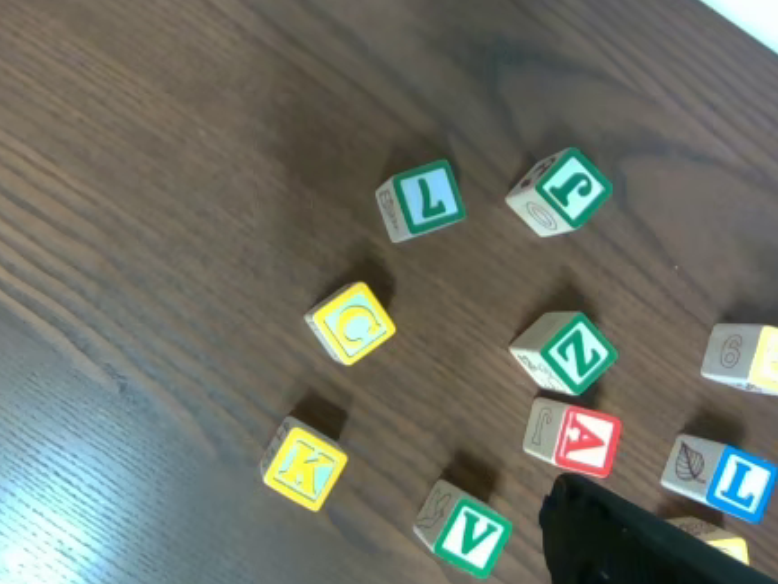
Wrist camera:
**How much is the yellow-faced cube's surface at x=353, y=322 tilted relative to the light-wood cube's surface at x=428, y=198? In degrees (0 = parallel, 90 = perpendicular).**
1 degree

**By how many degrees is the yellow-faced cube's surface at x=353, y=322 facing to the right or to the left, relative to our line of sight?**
To the right by 12 degrees

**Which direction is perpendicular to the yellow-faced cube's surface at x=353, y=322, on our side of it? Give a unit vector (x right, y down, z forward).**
(0.27, -0.03, -0.96)

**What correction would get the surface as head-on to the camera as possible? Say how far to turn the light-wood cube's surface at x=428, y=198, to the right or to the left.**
Turn it to the left by 18 degrees

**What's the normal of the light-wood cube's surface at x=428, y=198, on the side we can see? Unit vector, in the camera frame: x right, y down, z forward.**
(0.25, -0.04, -0.97)

